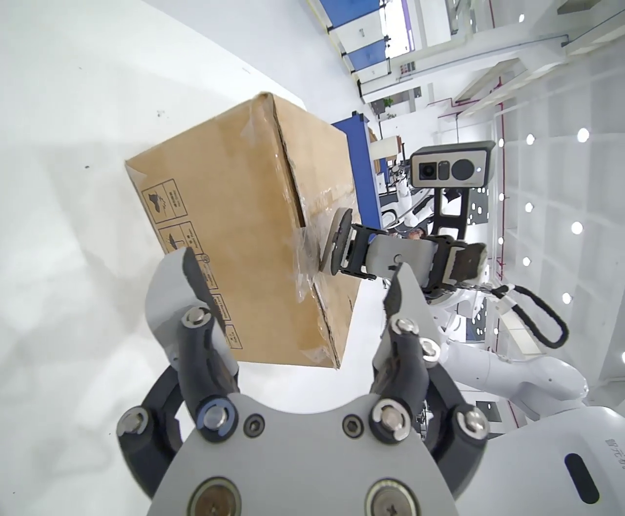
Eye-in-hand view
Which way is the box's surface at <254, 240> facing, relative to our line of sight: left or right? Left
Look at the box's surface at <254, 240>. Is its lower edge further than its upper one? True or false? True
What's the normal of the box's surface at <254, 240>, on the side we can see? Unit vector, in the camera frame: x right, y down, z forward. x=-0.28, y=0.37, z=-0.89
